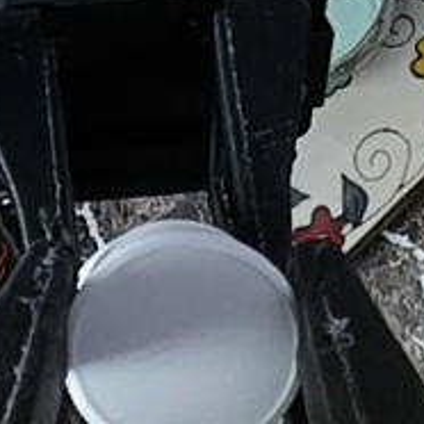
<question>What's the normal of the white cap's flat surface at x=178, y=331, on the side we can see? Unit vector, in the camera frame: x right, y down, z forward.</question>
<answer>x=0.07, y=0.16, z=-0.98</answer>
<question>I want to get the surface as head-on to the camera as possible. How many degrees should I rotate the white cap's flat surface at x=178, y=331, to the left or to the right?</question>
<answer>Turn it left by 2°.</answer>
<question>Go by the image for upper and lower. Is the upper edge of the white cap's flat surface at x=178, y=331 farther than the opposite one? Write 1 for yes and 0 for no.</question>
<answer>0</answer>
